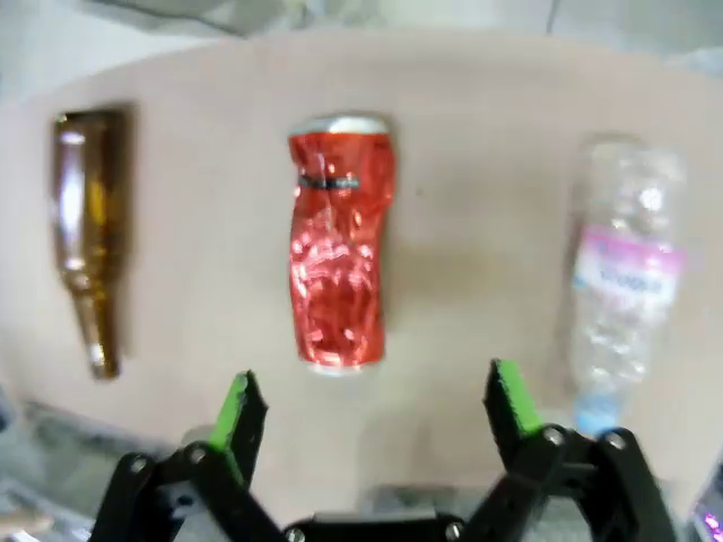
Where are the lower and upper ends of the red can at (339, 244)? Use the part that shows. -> (338, 373) and (341, 115)
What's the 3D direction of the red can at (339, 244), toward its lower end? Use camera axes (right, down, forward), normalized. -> (-0.02, 0.97, 0.24)
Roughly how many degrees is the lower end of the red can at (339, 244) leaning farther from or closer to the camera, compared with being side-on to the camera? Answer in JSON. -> {"direction": "farther", "degrees": 11}
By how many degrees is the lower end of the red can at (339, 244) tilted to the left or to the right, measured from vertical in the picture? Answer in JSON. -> {"direction": "left", "degrees": 1}
